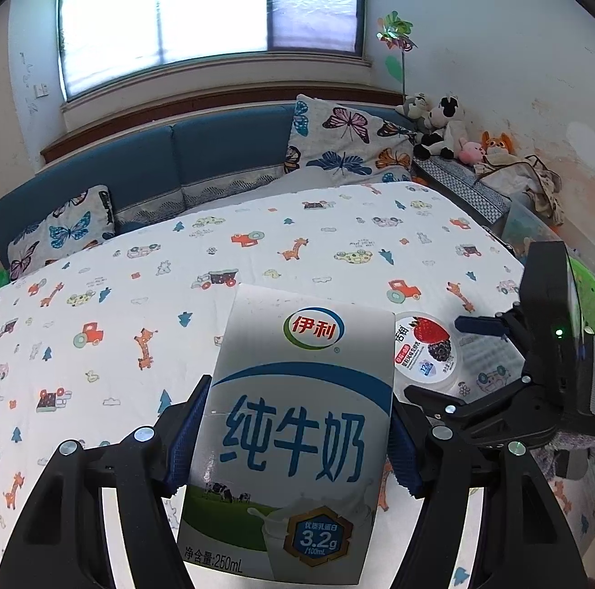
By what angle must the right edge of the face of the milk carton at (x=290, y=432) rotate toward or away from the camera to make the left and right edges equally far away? turn it toward the camera by 3 deg
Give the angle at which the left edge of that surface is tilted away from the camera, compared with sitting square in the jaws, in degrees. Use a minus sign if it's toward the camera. -3
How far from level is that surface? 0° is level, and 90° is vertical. 9 deg
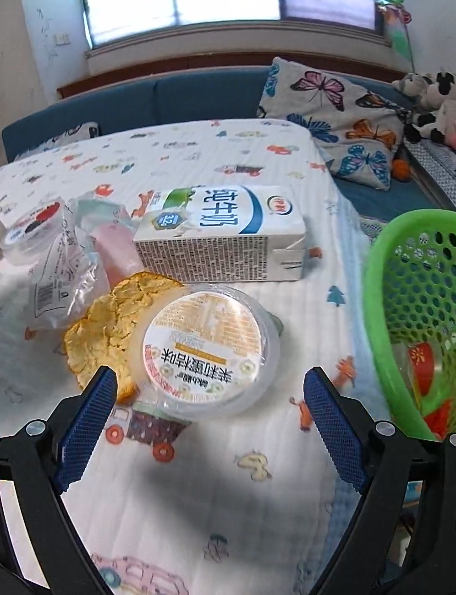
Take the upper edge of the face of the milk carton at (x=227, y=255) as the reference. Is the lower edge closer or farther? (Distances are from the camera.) farther
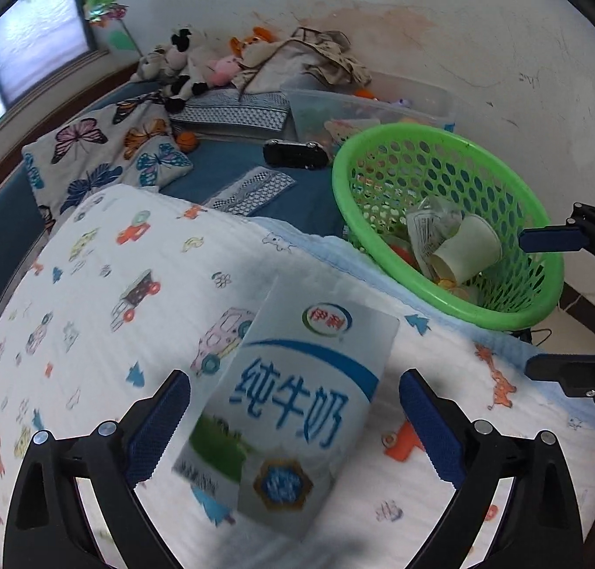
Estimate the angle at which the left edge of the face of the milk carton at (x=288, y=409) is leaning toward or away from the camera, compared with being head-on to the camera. away by 5 deg
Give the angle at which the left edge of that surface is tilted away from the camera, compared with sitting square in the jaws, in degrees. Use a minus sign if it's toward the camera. 5
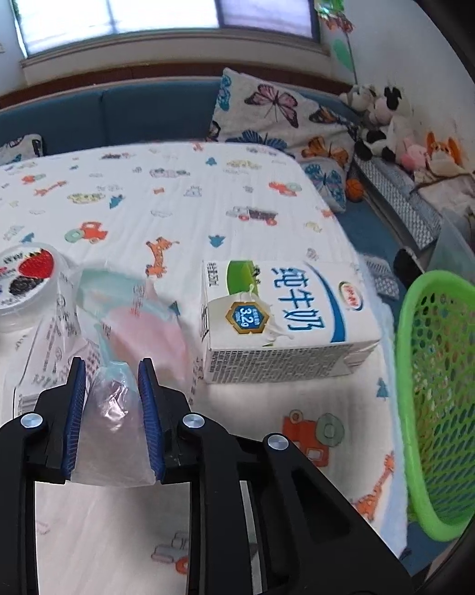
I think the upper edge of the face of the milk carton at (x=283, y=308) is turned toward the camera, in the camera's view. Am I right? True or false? false
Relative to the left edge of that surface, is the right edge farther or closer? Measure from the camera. farther
